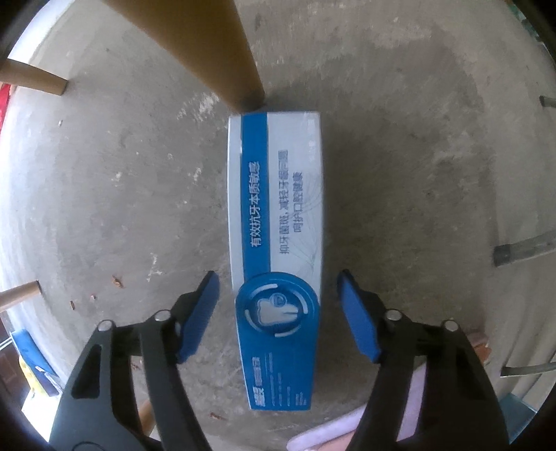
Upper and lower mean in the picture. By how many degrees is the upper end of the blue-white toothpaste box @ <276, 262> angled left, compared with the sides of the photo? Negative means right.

1

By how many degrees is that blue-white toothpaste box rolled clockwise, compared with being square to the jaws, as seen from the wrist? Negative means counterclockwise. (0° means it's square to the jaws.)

-1

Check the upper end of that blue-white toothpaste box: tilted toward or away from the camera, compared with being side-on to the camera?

Toward the camera.

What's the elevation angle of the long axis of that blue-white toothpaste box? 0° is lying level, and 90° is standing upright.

1 deg.

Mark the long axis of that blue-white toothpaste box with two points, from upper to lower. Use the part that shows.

<275, 111> and <278, 411>

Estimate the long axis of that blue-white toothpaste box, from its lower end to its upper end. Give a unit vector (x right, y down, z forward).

(-0.01, -1.00, -0.10)

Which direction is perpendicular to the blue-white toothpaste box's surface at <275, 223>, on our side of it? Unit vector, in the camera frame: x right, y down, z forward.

(-0.04, 0.12, -0.99)

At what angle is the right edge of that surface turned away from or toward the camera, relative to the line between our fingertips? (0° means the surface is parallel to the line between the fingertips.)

Toward the camera by 3 deg.

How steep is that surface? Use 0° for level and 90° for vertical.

1 deg.

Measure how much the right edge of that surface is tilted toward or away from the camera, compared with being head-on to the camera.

Toward the camera by 3 deg.

